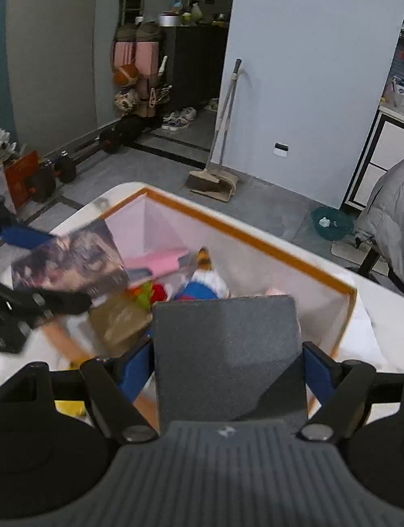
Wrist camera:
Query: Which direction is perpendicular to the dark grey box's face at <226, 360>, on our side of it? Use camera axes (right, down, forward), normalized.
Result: x=0.03, y=-0.39, z=-0.92
